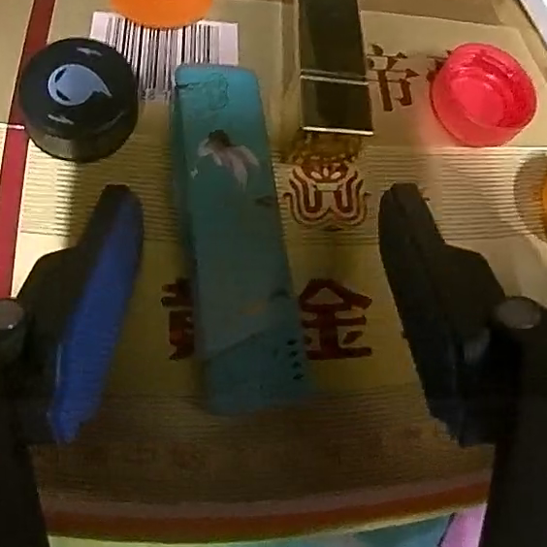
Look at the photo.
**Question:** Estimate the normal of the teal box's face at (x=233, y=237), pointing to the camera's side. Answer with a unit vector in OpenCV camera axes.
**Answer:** [0.22, -0.25, -0.94]

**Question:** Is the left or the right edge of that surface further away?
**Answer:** Right.

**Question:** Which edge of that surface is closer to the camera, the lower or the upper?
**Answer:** Lower.

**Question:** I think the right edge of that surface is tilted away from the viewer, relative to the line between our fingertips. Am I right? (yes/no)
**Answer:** Yes.

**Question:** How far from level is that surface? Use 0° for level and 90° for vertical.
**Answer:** 5°.

